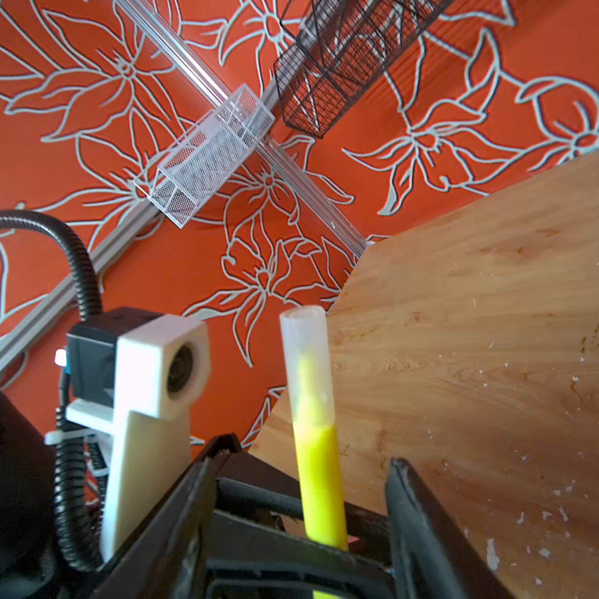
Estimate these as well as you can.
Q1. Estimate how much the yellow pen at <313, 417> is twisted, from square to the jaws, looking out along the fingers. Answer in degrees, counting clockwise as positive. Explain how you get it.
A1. Ends: upper <301, 307>; lower <328, 553>
Axis, lower to upper (right, down, forward): (-0.12, -0.98, -0.14)
Fingers: (-0.01, -0.50, 0.87)
Result: -7

